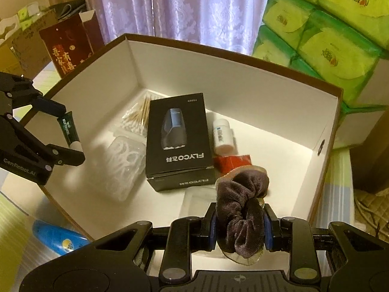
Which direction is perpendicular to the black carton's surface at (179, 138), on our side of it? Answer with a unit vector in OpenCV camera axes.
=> x=-0.13, y=-0.59, z=-0.80
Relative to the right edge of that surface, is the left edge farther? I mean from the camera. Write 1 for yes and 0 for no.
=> 1
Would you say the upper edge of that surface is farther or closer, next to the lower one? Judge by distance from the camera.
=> farther
